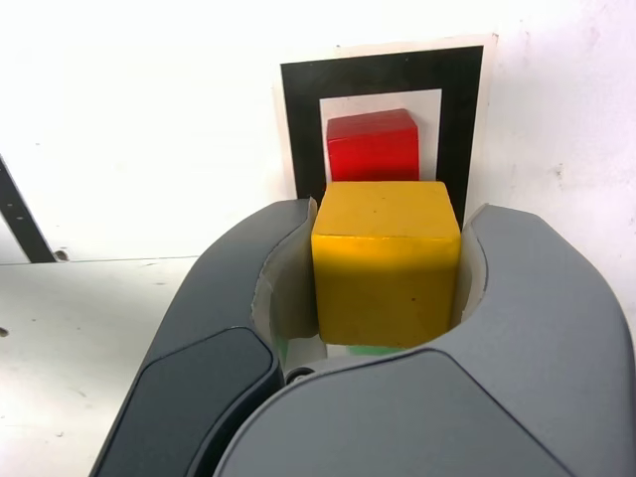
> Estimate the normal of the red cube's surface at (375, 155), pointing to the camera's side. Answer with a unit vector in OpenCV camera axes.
[-0.04, 0.46, -0.89]
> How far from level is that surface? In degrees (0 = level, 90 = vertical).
4 degrees
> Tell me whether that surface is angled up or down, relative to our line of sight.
down
